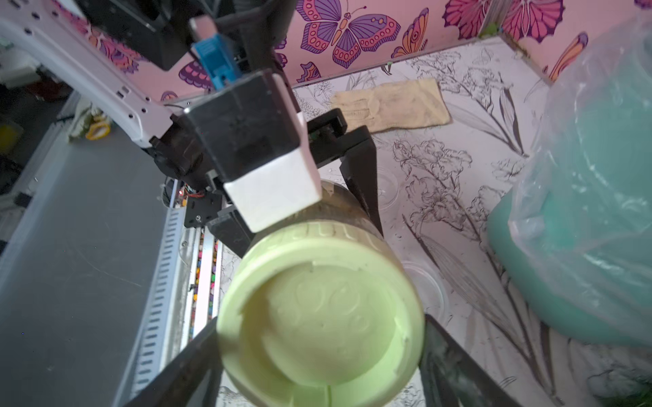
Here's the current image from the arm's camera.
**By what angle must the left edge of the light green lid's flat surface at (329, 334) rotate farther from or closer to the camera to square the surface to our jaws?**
Turn it closer to the camera by 2°

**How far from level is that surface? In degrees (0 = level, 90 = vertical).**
42°

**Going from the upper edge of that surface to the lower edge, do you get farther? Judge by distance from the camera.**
Yes

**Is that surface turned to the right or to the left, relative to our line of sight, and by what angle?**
Left by 1°

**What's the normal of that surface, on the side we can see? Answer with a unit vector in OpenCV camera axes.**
x=-0.02, y=0.22, z=-0.98

